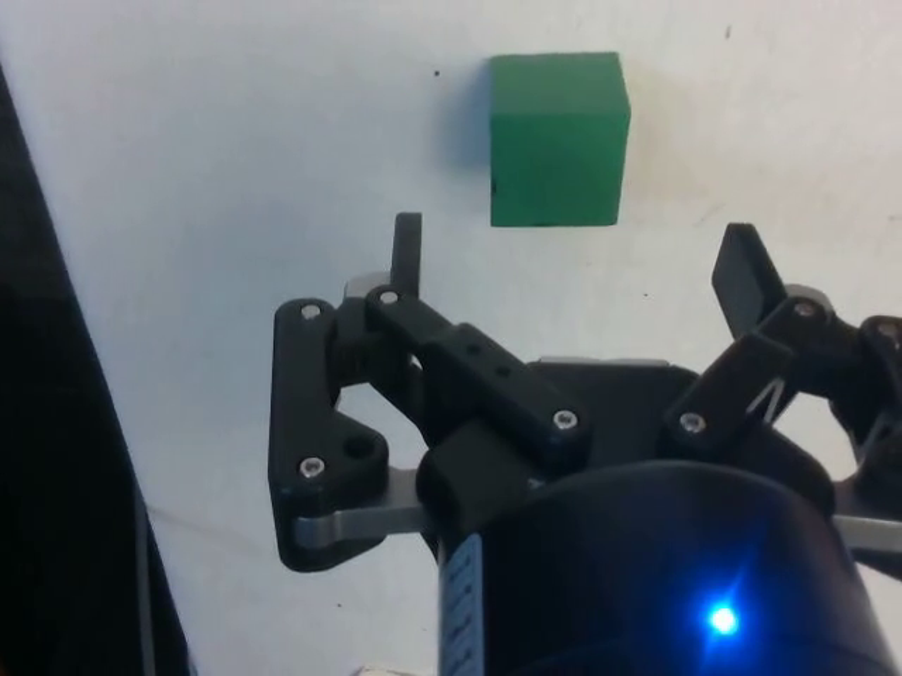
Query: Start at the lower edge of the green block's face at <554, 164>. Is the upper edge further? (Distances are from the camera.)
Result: nope
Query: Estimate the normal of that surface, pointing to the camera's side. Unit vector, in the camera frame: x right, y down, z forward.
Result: [-0.06, 0.66, -0.75]
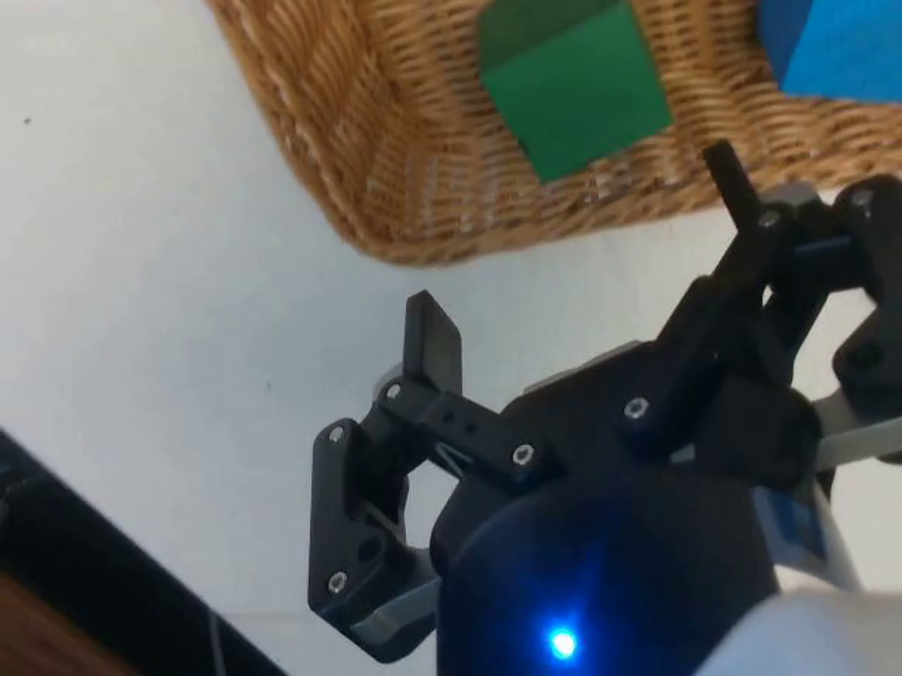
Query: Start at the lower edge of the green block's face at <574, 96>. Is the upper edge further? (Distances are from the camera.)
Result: nope
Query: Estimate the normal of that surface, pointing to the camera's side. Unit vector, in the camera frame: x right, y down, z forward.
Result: [-0.03, 0.75, -0.66]
